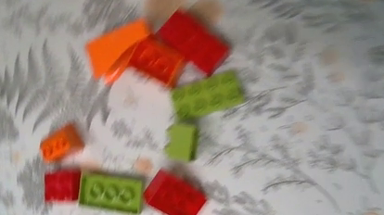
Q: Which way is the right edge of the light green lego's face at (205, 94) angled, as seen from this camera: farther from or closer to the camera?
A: Closer
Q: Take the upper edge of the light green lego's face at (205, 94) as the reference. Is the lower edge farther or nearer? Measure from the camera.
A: Nearer
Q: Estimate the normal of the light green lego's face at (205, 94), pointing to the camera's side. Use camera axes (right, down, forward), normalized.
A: x=-0.17, y=-0.12, z=-0.98
